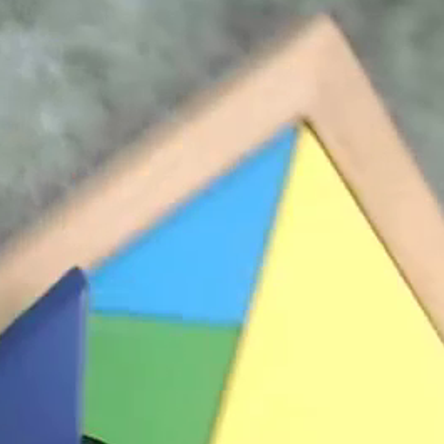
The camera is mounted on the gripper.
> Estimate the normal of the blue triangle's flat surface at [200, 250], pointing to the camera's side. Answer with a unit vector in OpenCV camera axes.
(0.28, 0.35, -0.89)
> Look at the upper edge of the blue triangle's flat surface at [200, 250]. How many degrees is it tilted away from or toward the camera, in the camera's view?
toward the camera by 24°
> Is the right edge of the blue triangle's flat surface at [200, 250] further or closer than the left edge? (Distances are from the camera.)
further
